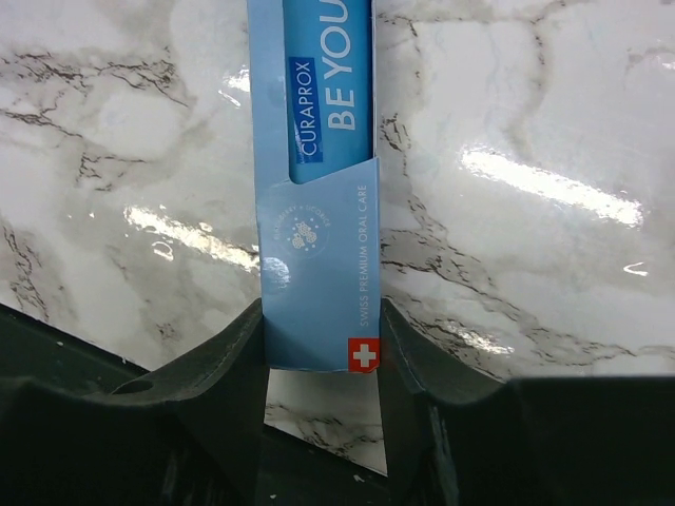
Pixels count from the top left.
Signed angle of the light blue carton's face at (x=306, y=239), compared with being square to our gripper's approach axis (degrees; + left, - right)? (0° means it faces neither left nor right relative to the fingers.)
-1

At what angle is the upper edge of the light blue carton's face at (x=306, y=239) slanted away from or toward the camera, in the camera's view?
Toward by 5°.

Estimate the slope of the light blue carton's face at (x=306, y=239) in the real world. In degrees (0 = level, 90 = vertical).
8°.

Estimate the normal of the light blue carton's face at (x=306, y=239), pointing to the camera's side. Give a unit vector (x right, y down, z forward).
[0.01, 0.12, -0.99]

